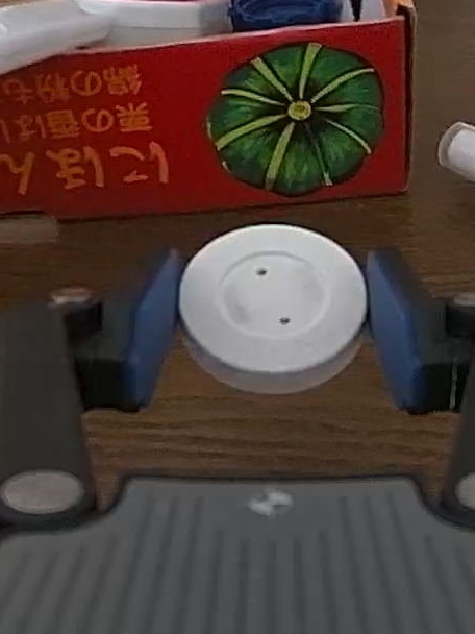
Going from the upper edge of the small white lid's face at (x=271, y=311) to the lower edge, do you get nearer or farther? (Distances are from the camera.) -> Nearer
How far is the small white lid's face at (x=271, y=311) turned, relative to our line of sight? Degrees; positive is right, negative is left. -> -4
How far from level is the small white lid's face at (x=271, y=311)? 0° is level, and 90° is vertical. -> 12°
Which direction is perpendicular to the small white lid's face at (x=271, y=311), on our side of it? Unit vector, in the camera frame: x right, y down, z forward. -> (-0.10, -0.53, -0.84)
